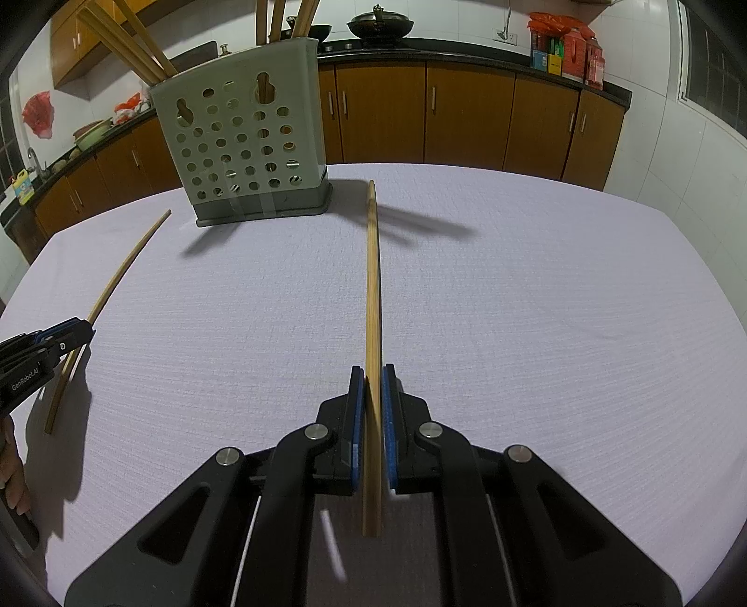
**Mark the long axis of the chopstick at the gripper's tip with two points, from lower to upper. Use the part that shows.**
(373, 537) and (373, 180)

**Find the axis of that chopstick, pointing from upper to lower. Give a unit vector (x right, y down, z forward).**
(0.00, 0.75, -0.66)

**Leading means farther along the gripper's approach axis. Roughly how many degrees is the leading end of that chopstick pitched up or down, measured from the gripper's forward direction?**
up by 34 degrees

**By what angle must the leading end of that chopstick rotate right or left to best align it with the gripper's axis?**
0 degrees

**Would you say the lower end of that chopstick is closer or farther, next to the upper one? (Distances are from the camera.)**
closer

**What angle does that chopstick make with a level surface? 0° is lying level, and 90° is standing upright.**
1 degree

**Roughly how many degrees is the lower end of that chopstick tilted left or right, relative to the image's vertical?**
0 degrees

